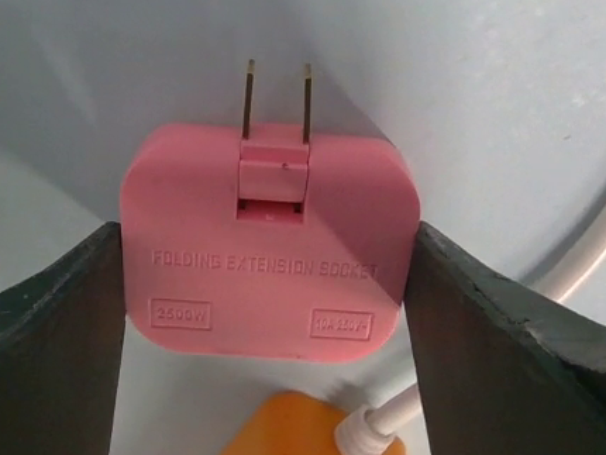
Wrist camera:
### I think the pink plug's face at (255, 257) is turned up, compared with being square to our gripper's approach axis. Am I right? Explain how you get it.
Normal (right, down, forward): x=0.05, y=0.47, z=-0.88
Fingers: x=-0.03, y=-0.83, z=0.55
Result: yes

